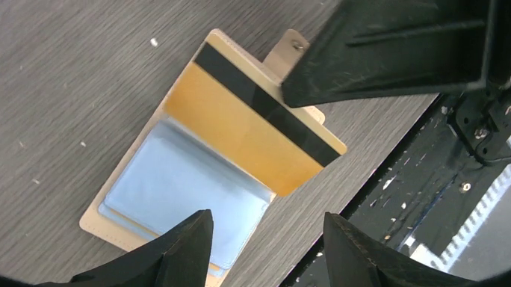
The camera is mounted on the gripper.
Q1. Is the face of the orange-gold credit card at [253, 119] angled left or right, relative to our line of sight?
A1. Left

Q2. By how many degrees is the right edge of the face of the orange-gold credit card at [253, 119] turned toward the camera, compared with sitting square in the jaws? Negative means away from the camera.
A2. 11

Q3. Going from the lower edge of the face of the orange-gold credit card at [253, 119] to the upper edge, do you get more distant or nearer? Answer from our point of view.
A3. Nearer

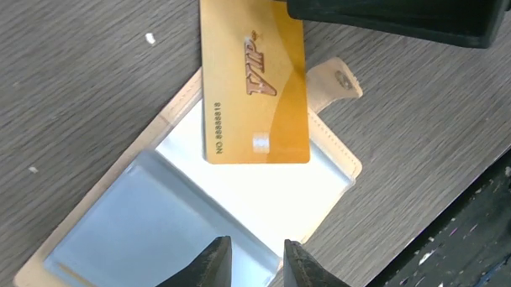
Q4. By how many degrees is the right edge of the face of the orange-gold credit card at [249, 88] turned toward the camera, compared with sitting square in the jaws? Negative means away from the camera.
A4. -16

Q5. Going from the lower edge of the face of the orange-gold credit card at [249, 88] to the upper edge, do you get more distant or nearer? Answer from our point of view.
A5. More distant

